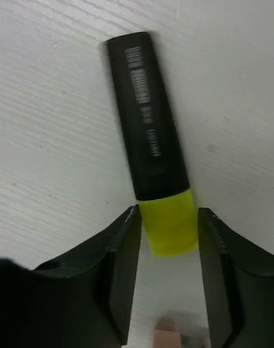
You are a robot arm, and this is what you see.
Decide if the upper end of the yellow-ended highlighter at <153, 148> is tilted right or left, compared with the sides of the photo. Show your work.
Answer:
Ends: upper <127, 34>; lower <178, 254>
Result: Left
